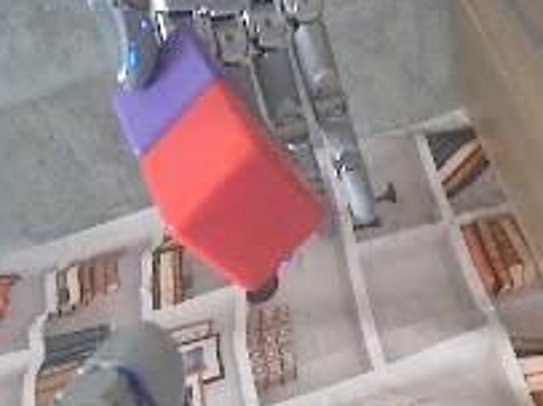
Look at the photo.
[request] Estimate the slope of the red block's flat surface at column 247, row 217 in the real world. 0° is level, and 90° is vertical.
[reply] 78 deg
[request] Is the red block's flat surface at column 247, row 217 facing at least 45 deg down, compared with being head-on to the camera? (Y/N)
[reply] N
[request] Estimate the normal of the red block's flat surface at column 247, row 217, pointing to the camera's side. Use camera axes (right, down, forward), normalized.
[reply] [0.21, 0.43, -0.88]
